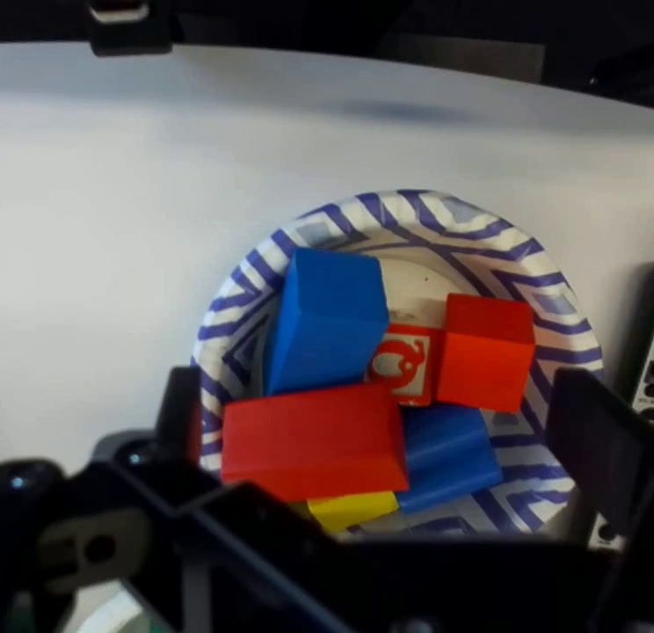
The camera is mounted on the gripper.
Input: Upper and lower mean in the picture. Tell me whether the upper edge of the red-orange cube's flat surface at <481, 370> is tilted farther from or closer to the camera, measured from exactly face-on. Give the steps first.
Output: Normal (right, down, forward): (-0.13, 0.35, -0.93)
Result: closer to the camera
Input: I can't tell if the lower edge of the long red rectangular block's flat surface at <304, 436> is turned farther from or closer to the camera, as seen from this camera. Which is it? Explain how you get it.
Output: Normal (right, down, forward): (-0.08, -0.47, -0.88)
Result: closer to the camera
